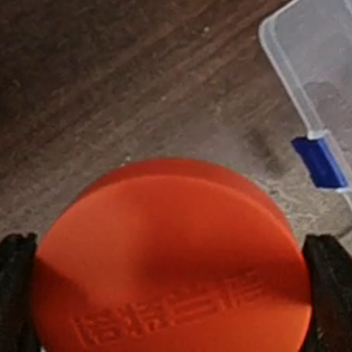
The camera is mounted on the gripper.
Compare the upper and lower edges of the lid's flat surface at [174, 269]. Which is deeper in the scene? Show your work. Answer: Normal (right, down, forward): (-0.01, 0.15, -0.99)
Result: the lower edge
